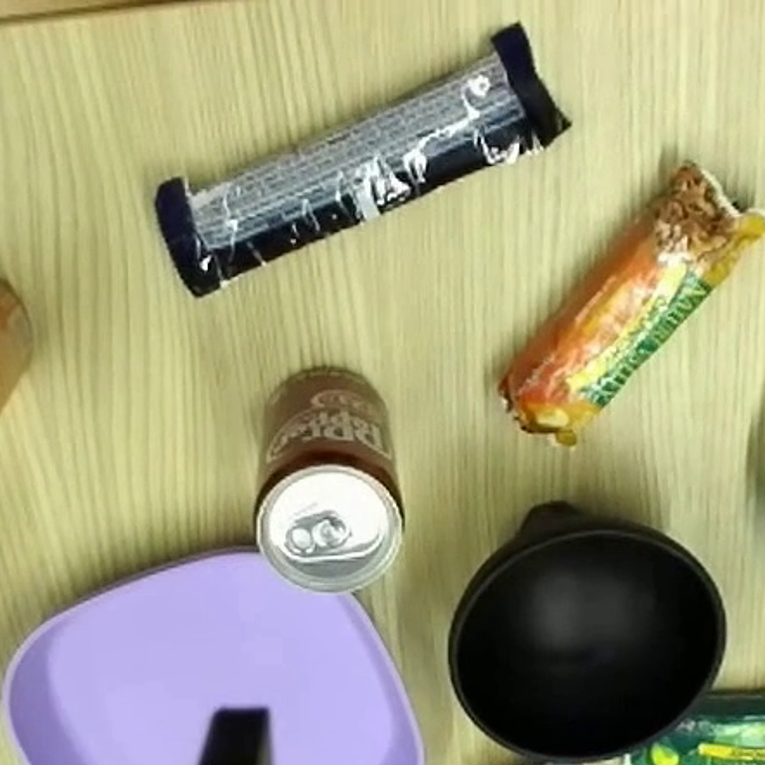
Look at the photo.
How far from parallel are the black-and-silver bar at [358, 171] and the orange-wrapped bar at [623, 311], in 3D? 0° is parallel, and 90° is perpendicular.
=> 27°
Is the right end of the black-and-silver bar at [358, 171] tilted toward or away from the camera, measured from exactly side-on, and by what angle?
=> 2° toward
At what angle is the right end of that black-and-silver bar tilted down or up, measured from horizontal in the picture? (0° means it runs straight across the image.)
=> 26° up
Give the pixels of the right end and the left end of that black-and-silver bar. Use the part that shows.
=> [554, 77] and [171, 261]
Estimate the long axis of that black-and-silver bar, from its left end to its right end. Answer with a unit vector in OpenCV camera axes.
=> x=0.91, y=-0.40, z=-0.08
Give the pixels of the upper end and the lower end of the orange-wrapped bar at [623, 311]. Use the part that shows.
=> [735, 187] and [519, 426]
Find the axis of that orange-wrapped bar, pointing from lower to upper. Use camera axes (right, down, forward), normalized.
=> x=0.63, y=-0.74, z=-0.22
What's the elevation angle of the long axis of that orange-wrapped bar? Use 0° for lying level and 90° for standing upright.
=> 1°
